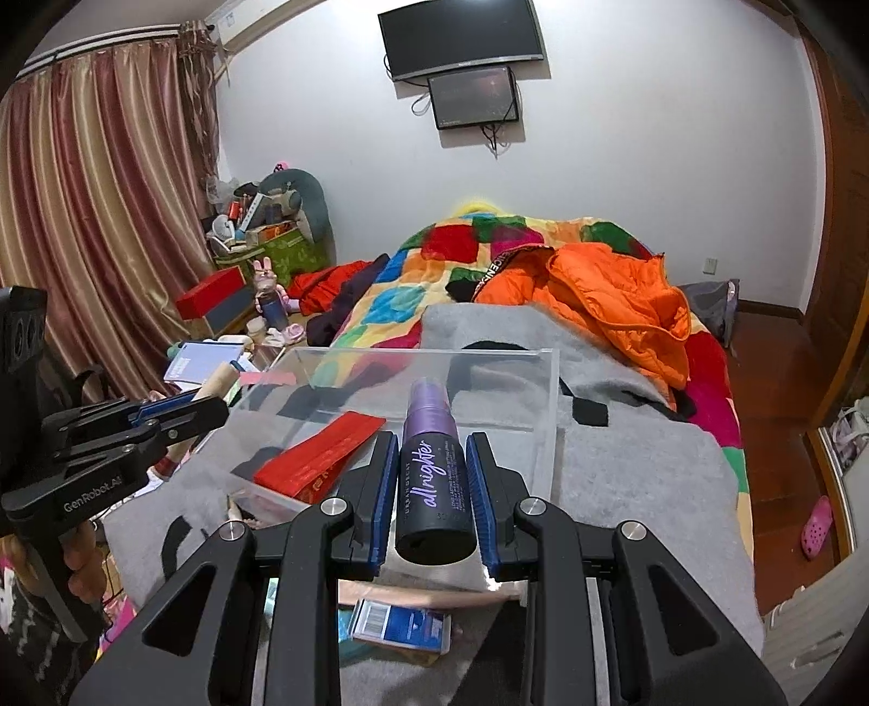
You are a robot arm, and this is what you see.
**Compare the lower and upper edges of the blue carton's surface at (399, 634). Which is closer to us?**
Lower.

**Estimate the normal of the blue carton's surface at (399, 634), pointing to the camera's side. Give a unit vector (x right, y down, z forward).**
[0.17, -0.94, -0.28]

